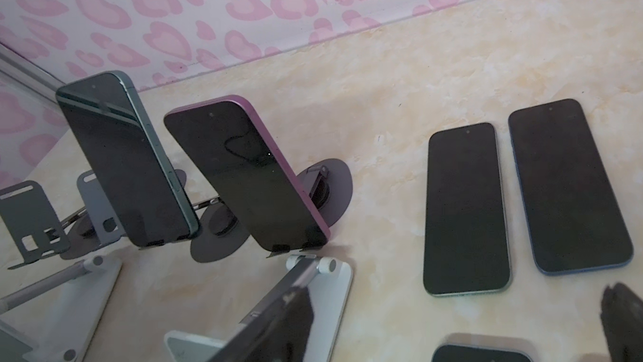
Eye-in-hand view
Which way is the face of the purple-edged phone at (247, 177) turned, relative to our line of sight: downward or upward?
Down
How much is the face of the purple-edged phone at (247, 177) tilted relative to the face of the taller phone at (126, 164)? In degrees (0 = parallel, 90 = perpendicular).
17 degrees
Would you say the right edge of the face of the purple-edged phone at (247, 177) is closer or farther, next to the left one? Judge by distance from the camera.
Closer
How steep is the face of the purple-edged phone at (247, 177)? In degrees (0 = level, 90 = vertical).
71 degrees
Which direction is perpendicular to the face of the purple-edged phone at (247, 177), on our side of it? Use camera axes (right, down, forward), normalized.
[-0.36, 0.66, -0.66]
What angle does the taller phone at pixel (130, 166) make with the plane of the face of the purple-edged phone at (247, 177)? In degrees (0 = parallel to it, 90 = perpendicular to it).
17 degrees
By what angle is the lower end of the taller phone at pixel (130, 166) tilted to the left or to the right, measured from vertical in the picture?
Right by 26 degrees
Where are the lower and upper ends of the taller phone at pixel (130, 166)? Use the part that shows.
(170, 248) and (86, 75)
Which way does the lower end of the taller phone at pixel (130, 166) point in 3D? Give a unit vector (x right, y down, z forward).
[0.34, 0.90, 0.28]
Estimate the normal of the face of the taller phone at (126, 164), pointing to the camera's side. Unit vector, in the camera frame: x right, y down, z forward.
[-0.45, 0.41, -0.79]
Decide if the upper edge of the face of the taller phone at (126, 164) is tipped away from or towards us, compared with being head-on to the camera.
Towards
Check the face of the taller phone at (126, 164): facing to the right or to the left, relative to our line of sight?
Left
